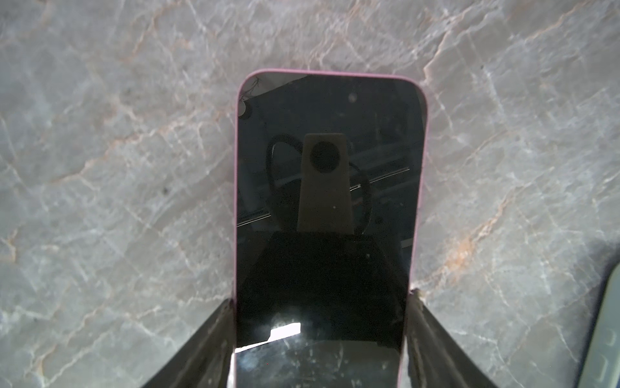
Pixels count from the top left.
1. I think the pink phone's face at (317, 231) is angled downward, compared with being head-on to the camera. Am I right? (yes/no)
Yes
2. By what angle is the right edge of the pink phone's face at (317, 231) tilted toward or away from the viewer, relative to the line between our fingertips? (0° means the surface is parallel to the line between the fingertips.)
Away by 1°
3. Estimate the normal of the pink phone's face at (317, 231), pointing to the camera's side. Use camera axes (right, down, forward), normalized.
x=-0.01, y=0.14, z=-0.99
